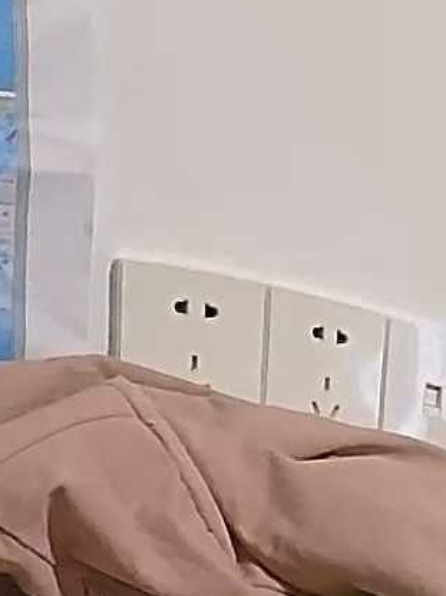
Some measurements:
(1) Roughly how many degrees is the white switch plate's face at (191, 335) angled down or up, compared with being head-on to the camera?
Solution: 0°
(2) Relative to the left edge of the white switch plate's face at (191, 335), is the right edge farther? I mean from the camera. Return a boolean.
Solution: true
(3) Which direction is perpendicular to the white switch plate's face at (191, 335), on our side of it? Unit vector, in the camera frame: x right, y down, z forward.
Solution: x=0.53, y=-0.04, z=-0.85
